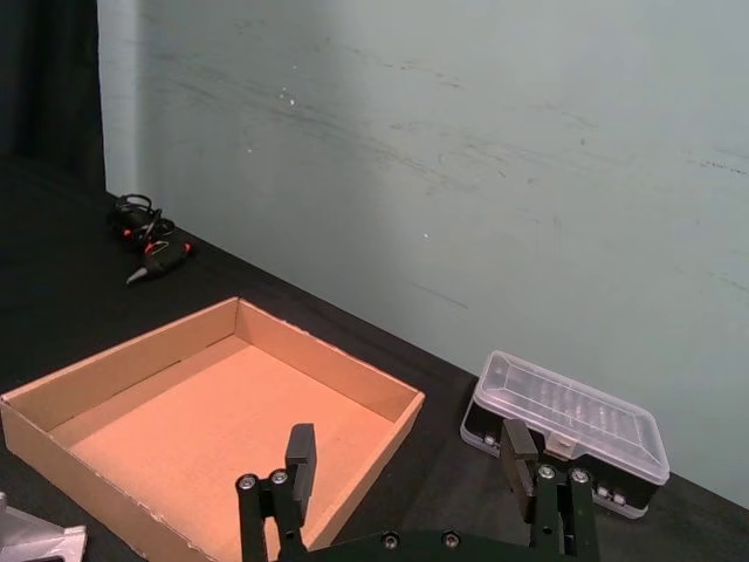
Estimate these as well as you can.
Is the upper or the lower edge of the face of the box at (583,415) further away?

Upper.

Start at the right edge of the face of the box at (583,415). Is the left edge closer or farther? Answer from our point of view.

Closer.

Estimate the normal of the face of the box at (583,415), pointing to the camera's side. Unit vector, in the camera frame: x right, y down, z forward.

[0.25, -0.86, -0.44]

